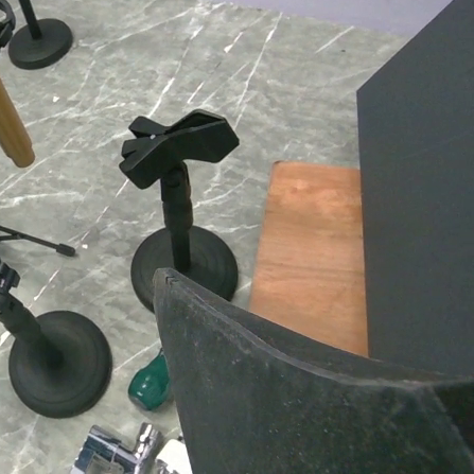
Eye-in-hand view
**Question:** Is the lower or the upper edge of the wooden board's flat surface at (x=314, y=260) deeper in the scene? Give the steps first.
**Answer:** Normal (right, down, forward): (0.04, -0.48, -0.88)
Result: The upper edge

